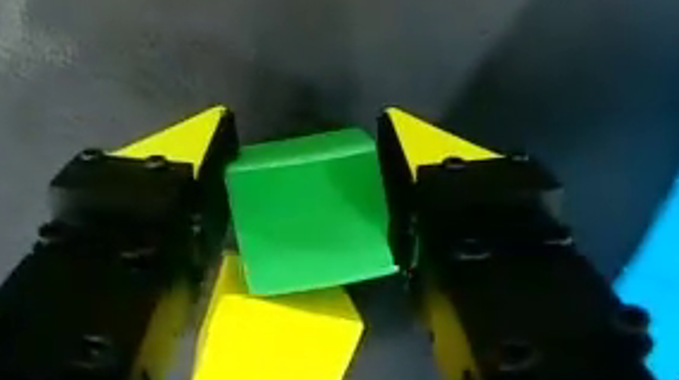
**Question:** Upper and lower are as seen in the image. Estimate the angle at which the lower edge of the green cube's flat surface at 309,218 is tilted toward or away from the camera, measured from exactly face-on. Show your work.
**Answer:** Normal (right, down, forward): (0.13, 0.18, -0.98)
Result: 14 degrees away from the camera.

